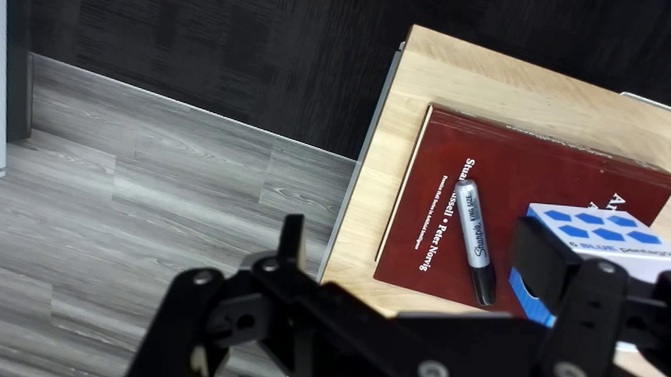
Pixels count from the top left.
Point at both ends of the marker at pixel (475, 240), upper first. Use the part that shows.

(463, 180) and (488, 305)

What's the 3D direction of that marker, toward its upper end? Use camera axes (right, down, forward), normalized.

[-0.30, -0.89, -0.35]

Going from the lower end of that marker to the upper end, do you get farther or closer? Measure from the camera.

Closer

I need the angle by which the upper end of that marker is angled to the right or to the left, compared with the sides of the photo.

Left by 11 deg

